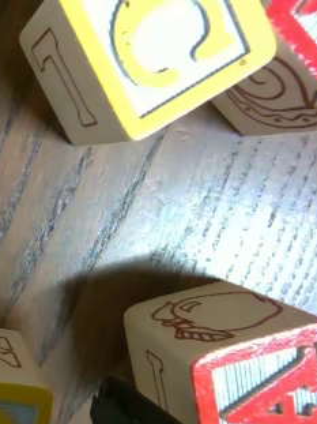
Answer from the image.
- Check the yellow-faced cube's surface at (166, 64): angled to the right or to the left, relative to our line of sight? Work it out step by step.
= Normal (right, down, forward): x=0.49, y=0.14, z=-0.86
Result: Right
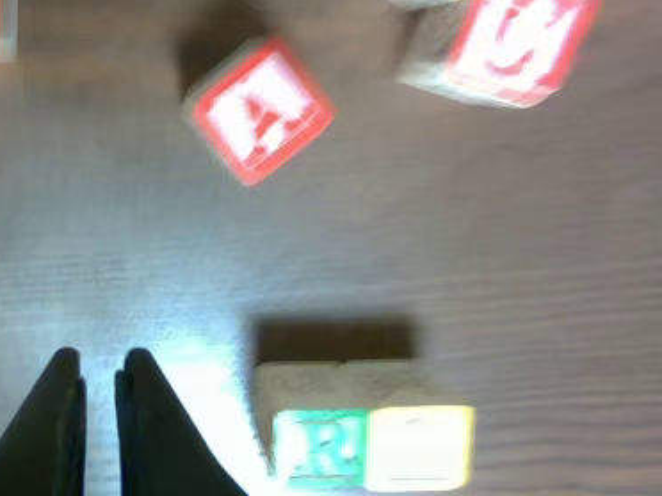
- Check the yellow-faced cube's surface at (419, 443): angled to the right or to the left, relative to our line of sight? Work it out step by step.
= Normal (right, down, forward): x=0.33, y=0.29, z=-0.90
Result: Right
